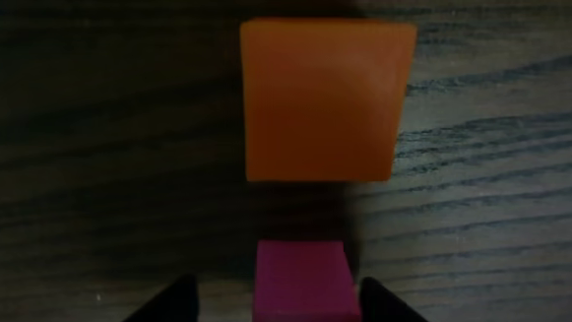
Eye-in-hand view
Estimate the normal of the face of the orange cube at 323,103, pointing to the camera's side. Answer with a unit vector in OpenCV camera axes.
[0.00, 0.39, -0.92]
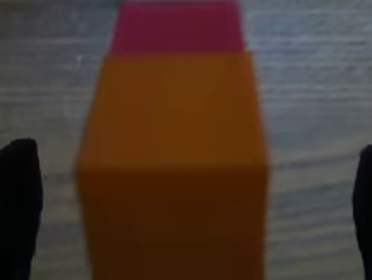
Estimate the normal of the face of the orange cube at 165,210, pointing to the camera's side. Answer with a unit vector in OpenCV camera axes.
[0.01, 0.59, -0.81]
